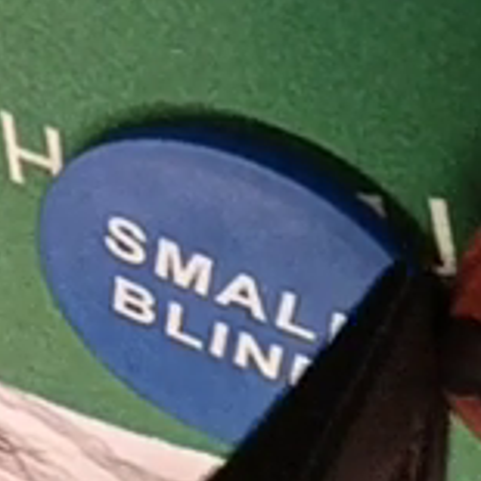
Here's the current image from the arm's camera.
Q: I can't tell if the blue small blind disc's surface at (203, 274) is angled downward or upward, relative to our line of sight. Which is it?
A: downward
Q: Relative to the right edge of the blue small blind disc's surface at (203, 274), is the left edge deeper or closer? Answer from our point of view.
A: deeper
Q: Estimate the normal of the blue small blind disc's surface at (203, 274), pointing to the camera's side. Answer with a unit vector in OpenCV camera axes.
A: (-0.38, 0.62, -0.69)
